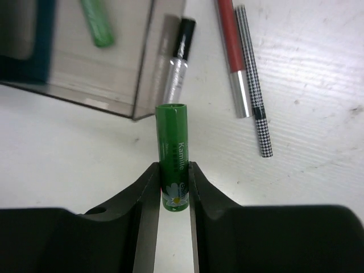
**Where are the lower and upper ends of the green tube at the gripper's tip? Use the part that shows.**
(176, 211) and (170, 104)

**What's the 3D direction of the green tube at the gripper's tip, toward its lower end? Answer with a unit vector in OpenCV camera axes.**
(0.05, 0.96, 0.26)

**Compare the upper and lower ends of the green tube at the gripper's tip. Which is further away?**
The lower end

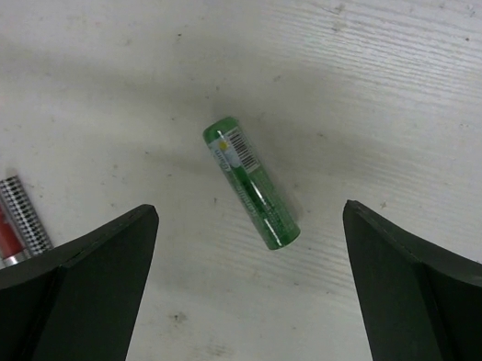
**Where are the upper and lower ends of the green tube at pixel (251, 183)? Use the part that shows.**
(215, 123) and (288, 244)

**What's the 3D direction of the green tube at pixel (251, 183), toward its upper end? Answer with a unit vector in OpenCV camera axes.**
(-0.51, -0.85, -0.12)

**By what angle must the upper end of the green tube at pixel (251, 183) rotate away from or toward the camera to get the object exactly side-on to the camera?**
Turn it 8 degrees away from the camera

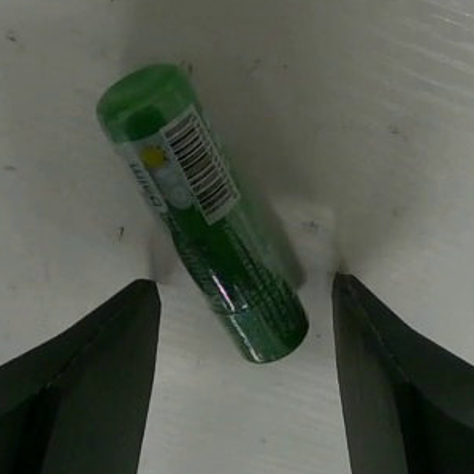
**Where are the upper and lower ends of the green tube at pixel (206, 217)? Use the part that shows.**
(127, 76) and (285, 355)

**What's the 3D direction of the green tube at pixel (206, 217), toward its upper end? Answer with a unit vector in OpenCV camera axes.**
(-0.41, -0.75, -0.52)

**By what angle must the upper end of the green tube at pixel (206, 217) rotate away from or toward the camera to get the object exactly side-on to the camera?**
Turn it 31 degrees away from the camera

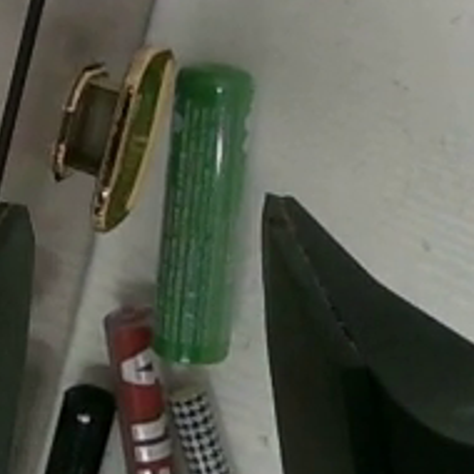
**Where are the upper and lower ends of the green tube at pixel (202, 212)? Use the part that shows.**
(216, 65) and (187, 364)

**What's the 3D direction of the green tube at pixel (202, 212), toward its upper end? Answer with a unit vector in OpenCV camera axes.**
(0.10, -0.96, -0.25)

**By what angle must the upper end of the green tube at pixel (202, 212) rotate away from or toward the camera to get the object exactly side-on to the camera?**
Turn it 14 degrees away from the camera

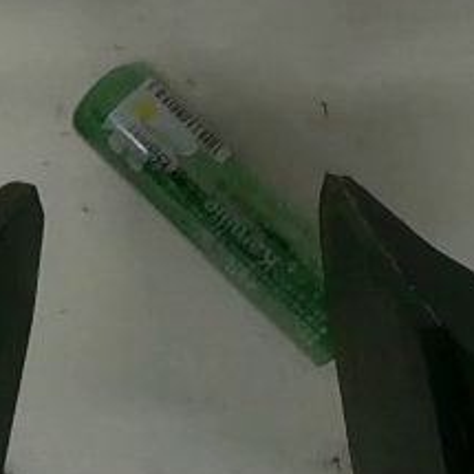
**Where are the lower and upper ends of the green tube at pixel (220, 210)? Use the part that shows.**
(347, 343) and (98, 81)

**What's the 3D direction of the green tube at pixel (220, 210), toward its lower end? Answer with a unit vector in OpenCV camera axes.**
(0.69, 0.72, 0.08)

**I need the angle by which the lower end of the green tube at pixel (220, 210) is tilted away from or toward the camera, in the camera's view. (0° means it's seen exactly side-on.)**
3 degrees away from the camera

